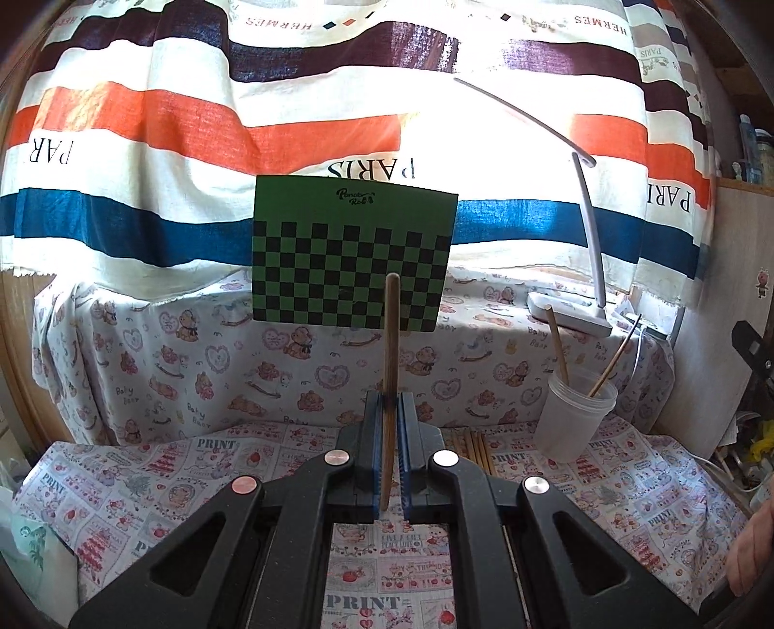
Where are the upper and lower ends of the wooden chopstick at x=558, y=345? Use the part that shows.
x=548, y=305 and x=566, y=385
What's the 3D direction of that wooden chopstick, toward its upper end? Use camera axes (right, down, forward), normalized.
(-0.50, -0.77, -0.39)
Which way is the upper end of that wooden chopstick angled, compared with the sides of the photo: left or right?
left
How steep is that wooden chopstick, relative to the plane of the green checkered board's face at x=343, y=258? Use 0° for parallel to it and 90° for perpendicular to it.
0 degrees
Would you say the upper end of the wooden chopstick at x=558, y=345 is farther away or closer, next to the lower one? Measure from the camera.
closer
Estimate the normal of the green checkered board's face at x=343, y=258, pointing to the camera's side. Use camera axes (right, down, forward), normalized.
(0.12, 0.38, -0.92)
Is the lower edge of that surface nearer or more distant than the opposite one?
more distant
